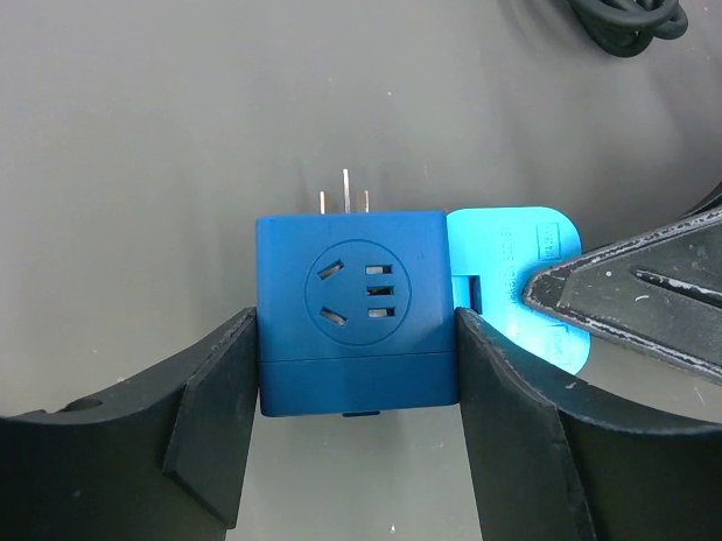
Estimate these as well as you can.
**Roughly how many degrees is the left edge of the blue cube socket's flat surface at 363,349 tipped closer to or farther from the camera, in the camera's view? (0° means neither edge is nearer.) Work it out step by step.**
Normal (right, down, forward): [0.05, -0.13, -0.99]
Result: closer to the camera by 3°

